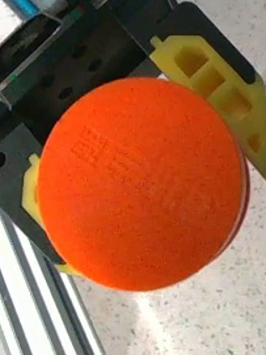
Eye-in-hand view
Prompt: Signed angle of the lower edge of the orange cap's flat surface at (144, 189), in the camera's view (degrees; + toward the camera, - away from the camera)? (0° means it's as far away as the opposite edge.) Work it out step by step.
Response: Normal (right, down, forward): x=-0.17, y=0.06, z=-0.98
Result: -5

